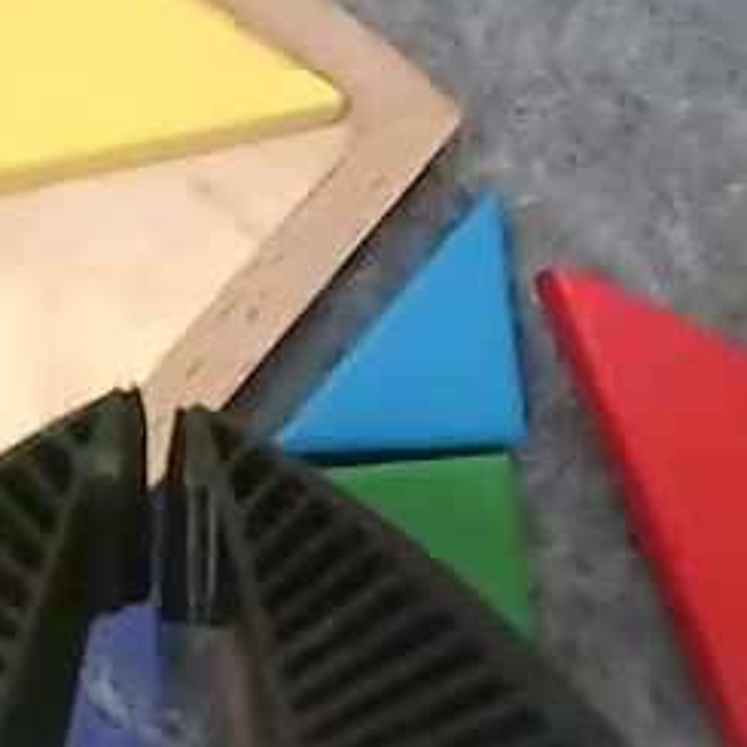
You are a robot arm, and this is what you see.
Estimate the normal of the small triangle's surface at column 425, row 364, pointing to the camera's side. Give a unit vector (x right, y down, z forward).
[0.26, -0.15, -0.95]
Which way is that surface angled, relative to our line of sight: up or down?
up
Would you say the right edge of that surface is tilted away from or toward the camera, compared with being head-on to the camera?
away
